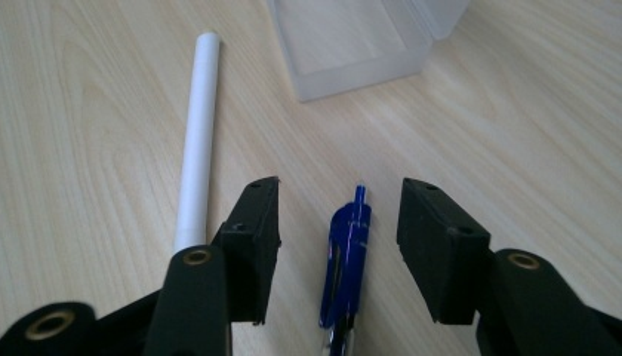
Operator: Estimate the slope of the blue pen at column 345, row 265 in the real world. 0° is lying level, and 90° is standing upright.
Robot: 4°
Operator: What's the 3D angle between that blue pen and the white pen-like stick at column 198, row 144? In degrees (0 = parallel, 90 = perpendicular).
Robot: 14°
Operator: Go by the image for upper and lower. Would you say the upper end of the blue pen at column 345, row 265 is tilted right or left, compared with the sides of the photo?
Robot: Right
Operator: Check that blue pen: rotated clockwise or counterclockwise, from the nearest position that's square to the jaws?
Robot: Clockwise
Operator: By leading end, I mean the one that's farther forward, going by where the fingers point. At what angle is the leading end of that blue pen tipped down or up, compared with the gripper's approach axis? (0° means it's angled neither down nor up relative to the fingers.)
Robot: 53° up
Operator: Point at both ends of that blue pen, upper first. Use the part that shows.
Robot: column 357, row 184 and column 331, row 355
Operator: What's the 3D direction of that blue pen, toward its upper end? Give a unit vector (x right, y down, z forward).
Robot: [0.18, -0.93, 0.32]
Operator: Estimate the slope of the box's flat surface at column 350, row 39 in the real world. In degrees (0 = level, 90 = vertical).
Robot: 0°
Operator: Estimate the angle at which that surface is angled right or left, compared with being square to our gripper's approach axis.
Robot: 6° left
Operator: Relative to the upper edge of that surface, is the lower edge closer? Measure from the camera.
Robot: Yes
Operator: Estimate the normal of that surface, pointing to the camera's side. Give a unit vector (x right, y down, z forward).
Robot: [-0.06, -0.40, -0.91]
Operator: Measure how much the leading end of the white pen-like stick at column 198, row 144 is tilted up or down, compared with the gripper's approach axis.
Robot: 49° up
